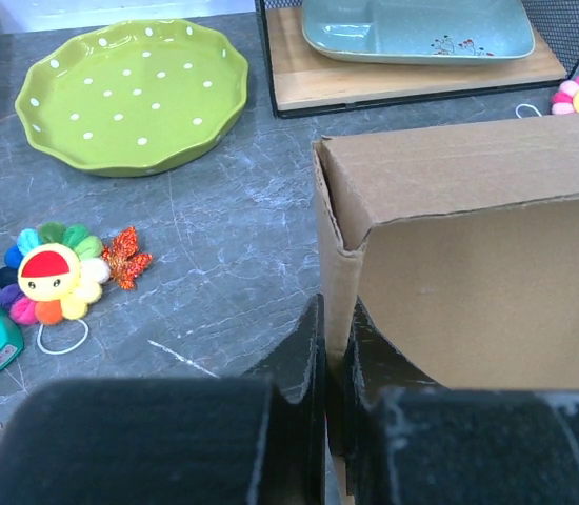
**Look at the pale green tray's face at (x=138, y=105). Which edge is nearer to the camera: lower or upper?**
the lower edge

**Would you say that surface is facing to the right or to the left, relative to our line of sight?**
to the left

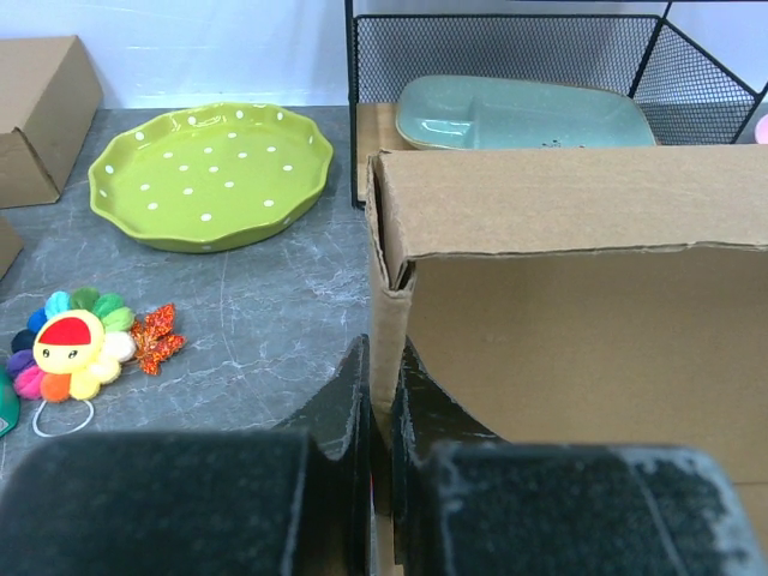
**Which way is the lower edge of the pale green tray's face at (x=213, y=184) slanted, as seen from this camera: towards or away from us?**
towards us

